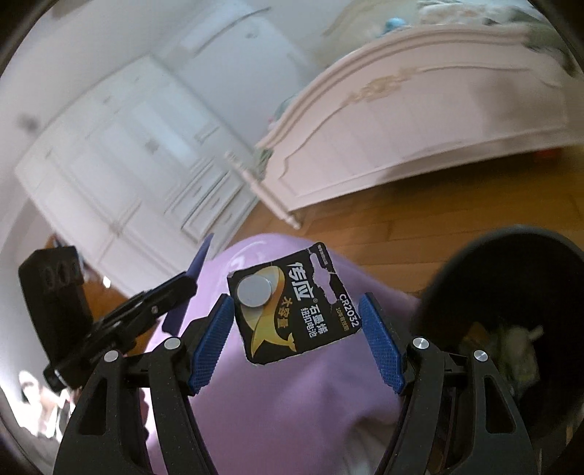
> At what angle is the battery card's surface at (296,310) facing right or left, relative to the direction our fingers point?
3 degrees left
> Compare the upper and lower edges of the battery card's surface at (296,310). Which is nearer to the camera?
lower
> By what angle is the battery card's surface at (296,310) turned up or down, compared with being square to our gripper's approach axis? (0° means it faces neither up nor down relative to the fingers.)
43 degrees up
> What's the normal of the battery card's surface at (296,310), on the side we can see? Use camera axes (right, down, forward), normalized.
(-0.04, -0.49, -0.87)
